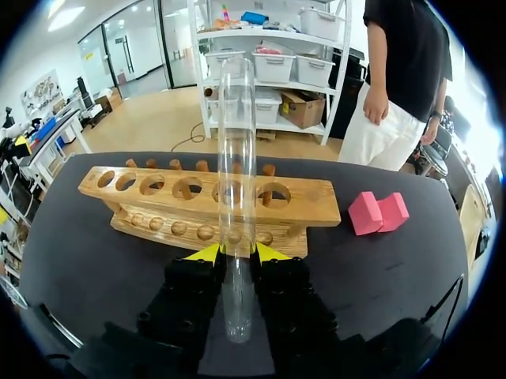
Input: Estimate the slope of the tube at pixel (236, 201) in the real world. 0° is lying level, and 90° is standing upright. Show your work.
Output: Ends: upper (235, 58); lower (240, 343)
Axis, lower to upper (right, down, forward): [-0.02, -1.00, 0.03]
Up: [0.03, -0.60, -0.80]
Result: 35 deg.
